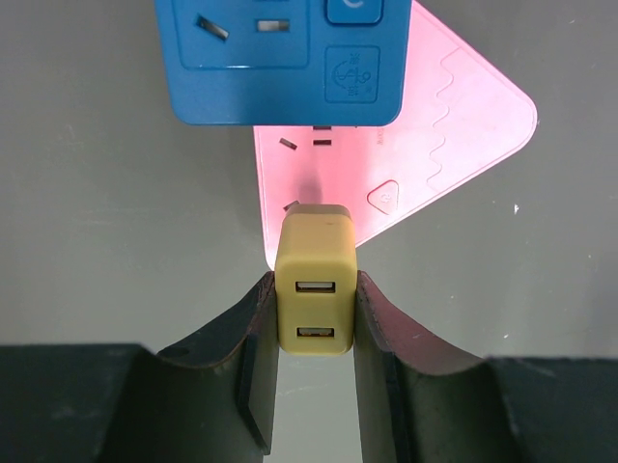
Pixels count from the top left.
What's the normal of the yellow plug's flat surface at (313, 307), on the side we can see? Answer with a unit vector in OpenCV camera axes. [-0.02, 0.37, -0.93]
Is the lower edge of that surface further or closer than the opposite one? Further
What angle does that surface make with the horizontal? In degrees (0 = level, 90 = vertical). 11 deg
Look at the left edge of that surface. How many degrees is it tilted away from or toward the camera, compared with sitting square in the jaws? 0 deg
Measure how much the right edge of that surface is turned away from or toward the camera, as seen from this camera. 1 deg toward the camera
